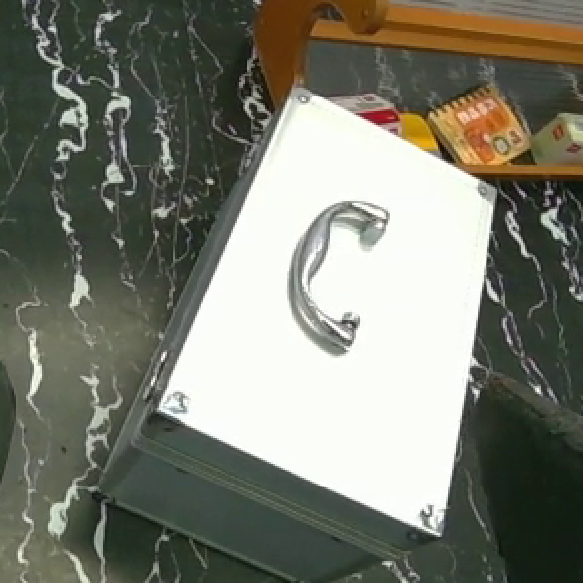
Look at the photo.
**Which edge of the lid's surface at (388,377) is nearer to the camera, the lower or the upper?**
Lower.

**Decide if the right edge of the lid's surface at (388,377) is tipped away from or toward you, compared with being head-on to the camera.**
Away.

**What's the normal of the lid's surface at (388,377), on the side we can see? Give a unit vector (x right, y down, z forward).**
[0.40, -0.46, -0.80]

